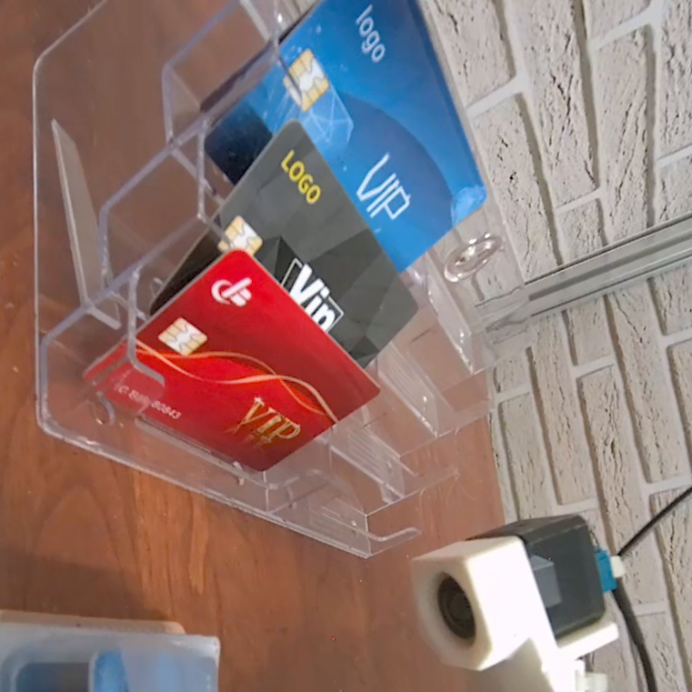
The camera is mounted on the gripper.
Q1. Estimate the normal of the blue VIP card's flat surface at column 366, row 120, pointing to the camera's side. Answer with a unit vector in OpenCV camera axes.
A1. x=0.57, y=0.34, z=-0.74

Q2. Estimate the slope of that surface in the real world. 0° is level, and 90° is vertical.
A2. 49°.

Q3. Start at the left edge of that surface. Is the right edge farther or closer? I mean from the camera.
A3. Farther.

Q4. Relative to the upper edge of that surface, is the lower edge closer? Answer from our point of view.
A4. No.

